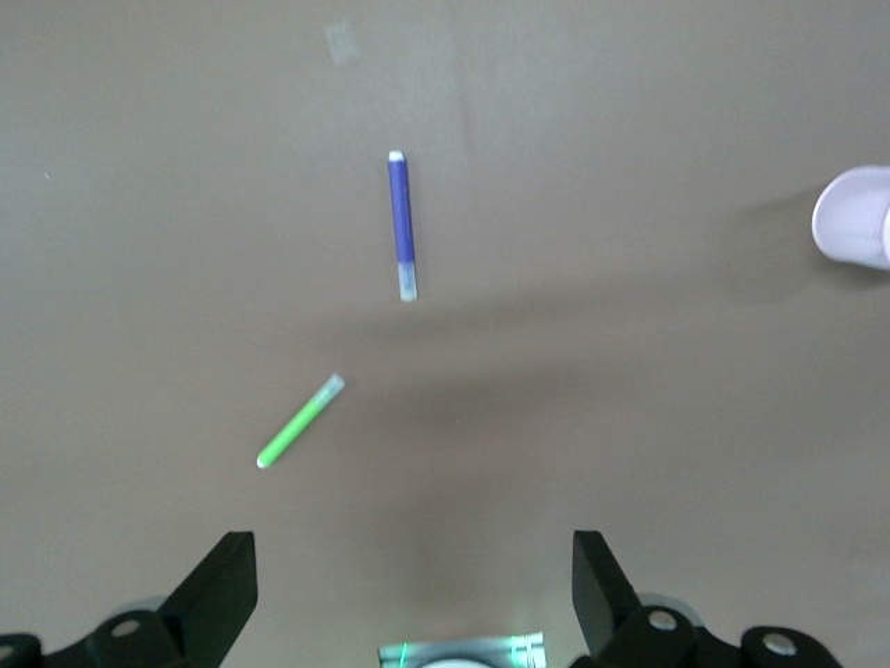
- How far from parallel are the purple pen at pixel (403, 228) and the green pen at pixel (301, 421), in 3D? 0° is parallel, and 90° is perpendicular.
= 46°
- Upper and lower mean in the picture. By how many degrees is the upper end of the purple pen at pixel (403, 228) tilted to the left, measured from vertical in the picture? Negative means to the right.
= 5
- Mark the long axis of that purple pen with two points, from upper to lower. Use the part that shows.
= (396, 150) and (409, 301)
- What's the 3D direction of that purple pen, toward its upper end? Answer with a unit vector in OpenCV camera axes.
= x=-0.06, y=-0.95, z=-0.32
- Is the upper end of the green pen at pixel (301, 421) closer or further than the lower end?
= closer
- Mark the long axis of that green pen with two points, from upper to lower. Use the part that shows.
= (341, 377) and (259, 467)
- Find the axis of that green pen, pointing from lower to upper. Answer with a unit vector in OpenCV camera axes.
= x=0.68, y=-0.71, z=-0.22
